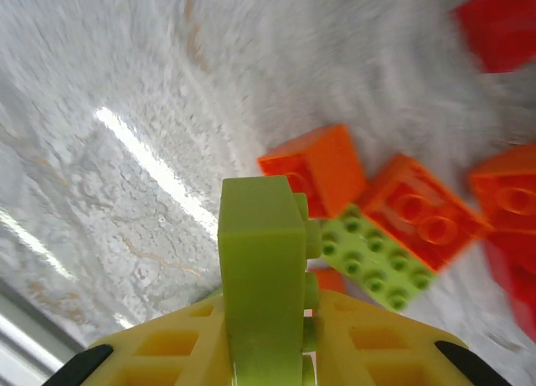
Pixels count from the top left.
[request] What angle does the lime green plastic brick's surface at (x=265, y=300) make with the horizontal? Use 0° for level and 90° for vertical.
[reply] 8 degrees.
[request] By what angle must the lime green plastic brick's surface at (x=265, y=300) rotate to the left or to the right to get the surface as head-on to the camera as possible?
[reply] Turn it 5 degrees left.
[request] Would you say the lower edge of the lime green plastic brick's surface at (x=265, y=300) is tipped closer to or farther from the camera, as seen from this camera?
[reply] Farther.
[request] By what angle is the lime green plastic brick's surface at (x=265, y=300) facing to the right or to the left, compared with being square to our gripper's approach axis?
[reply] 4 degrees right.
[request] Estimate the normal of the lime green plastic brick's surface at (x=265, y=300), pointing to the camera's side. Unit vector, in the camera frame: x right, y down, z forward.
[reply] x=0.06, y=0.42, z=-0.91
